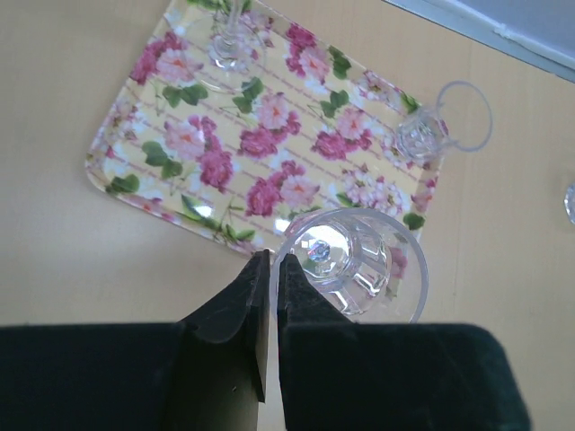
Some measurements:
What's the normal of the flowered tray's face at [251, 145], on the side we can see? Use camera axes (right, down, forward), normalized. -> x=0.32, y=-0.09, z=-0.94
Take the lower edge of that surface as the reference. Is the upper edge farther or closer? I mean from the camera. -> Farther.
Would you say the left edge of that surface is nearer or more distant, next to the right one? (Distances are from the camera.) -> Nearer.
